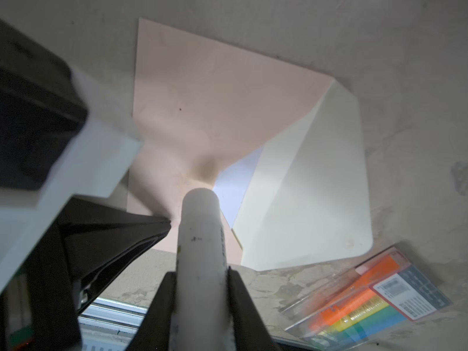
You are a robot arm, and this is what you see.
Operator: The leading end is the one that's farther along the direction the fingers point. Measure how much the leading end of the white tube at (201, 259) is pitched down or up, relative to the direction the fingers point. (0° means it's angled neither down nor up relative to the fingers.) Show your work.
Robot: Ends: upper (200, 188); lower (202, 350)
Axis, lower to upper (right, down, forward): (-0.13, -0.67, 0.73)
Fingers: (-0.15, -0.46, 0.87)
Result: 15 degrees up
